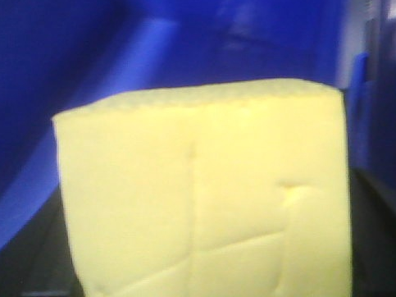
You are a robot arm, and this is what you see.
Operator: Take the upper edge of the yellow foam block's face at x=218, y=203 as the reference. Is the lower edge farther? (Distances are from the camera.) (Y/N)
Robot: Y
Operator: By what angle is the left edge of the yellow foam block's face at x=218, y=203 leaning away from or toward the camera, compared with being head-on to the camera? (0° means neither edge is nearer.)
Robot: 6° toward
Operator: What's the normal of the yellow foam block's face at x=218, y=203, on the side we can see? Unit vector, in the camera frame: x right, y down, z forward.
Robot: x=0.04, y=0.11, z=-0.99
